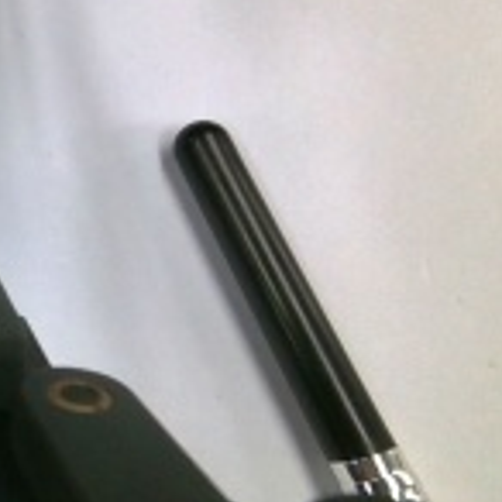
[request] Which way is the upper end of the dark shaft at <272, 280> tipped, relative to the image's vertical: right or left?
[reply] Left
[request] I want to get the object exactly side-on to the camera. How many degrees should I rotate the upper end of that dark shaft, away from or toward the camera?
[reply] Turn it toward the camera by 2°
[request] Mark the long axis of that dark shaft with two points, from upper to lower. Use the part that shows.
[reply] <191, 125> and <363, 456>
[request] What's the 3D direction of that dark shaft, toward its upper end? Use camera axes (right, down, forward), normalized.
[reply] [-0.40, -0.91, 0.08]
